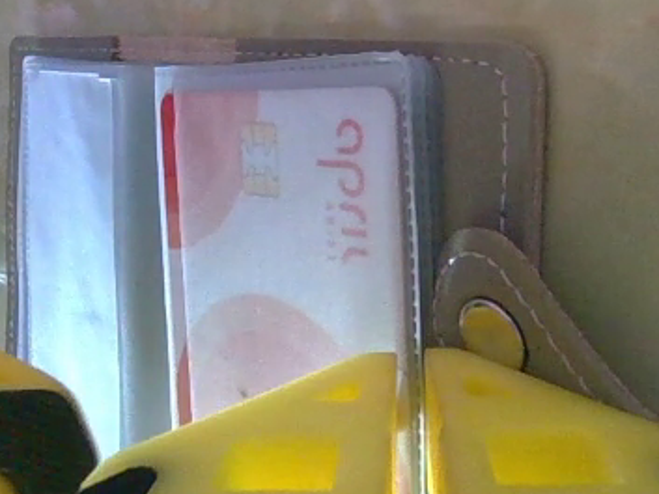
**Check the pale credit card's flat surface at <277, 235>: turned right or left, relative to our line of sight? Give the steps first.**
Normal (right, down, forward): (-0.68, 0.22, -0.70)
Result: Left.

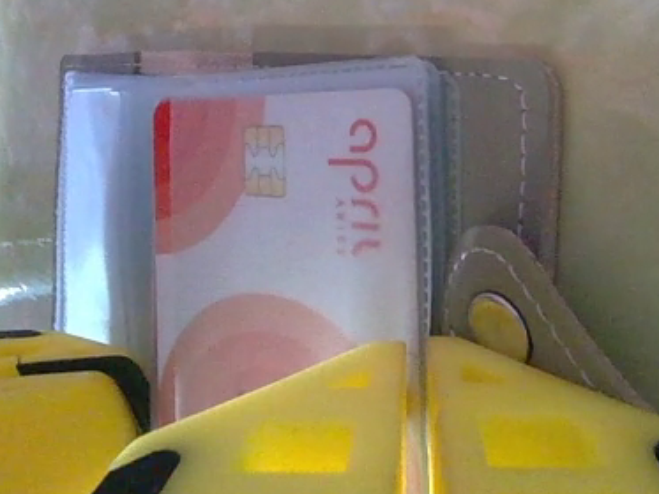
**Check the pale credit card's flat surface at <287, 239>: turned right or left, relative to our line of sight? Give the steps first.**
Normal (right, down, forward): (-0.61, 0.19, -0.77)
Result: Left.

